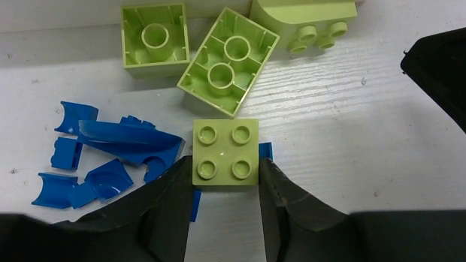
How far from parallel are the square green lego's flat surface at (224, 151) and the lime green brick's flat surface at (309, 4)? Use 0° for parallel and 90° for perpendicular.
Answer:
5°
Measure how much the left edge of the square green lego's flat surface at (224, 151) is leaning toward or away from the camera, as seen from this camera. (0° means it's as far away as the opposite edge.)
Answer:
4° away from the camera
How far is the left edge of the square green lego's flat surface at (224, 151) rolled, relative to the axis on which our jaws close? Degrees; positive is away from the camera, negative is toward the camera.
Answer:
0
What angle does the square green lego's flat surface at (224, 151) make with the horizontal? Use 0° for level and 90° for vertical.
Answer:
6°
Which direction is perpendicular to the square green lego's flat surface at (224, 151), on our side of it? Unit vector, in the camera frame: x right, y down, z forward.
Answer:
[-0.04, -0.04, -1.00]
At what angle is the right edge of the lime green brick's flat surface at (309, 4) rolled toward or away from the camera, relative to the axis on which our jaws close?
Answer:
4° away from the camera
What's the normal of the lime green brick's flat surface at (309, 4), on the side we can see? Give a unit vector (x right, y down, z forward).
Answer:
[0.04, -0.06, -1.00]
